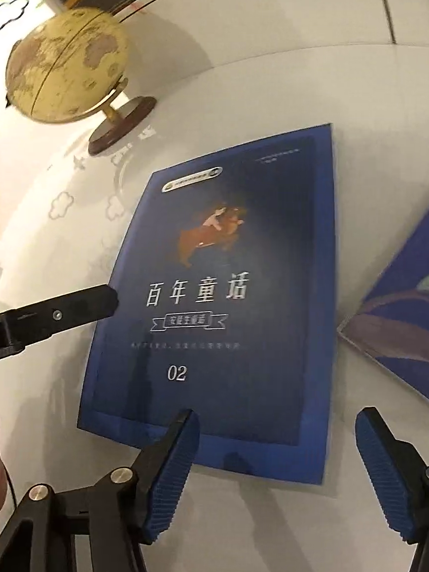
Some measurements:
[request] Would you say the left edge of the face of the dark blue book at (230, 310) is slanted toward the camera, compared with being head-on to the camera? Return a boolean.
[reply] false
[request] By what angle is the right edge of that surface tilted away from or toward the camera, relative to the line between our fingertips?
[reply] 19 degrees toward the camera
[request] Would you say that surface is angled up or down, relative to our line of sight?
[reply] up
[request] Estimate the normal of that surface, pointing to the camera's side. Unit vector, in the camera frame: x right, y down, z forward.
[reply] [-0.48, -0.46, -0.75]
